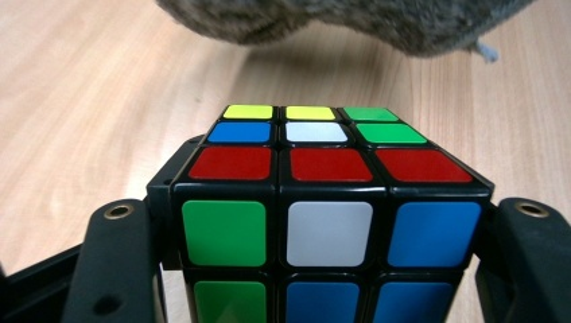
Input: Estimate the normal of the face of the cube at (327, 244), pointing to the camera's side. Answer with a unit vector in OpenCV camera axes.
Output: (-0.01, 0.35, -0.94)
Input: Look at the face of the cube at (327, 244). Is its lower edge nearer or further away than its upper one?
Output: Further away
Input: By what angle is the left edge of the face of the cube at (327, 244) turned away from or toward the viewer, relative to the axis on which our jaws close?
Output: 1° away from the viewer
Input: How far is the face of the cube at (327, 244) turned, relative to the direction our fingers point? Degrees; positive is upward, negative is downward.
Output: -3
